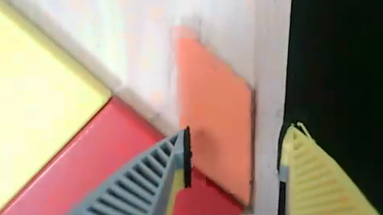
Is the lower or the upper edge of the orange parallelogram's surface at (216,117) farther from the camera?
the lower edge

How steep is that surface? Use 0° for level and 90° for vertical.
3°

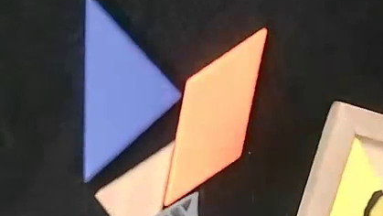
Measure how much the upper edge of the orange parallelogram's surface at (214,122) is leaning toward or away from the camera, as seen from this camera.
toward the camera by 8°

